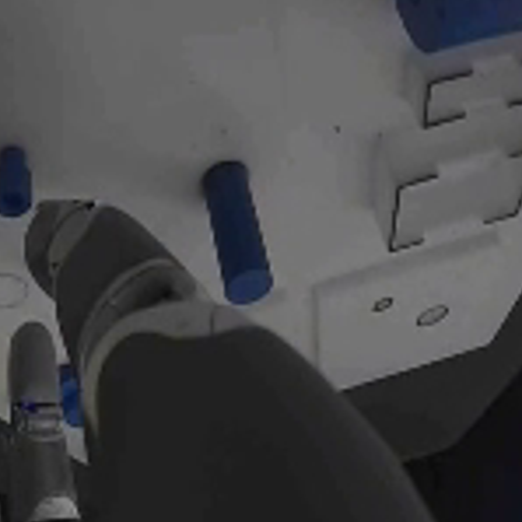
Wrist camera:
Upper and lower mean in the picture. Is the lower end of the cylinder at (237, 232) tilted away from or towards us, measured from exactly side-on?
Towards us
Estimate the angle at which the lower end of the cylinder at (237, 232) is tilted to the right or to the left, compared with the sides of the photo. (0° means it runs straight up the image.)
13° to the right
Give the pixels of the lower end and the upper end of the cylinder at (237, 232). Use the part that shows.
(253, 302) and (220, 163)
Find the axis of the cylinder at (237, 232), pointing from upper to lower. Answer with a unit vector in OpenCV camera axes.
(0.25, 0.84, -0.49)
